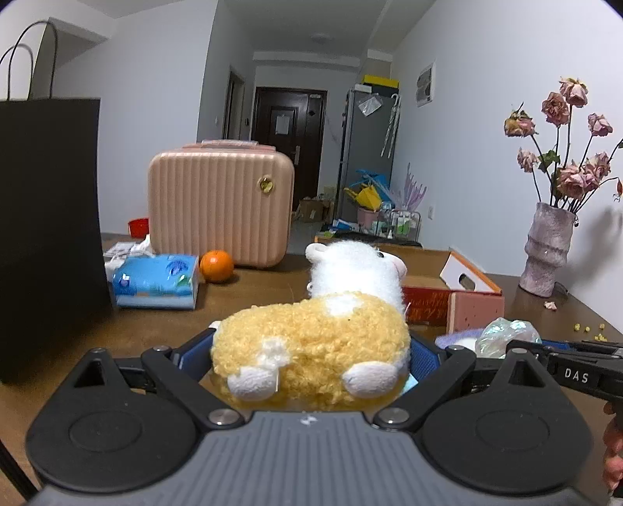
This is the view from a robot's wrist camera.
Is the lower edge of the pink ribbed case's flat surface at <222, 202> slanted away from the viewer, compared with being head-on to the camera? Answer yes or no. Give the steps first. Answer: Normal (right, down, forward): (0.04, 0.32, -0.95)
Result: Yes.
